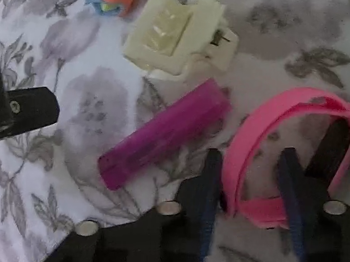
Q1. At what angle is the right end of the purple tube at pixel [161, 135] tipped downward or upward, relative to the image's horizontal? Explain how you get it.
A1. Ends: right [223, 92]; left [99, 177]
Result: up by 34°

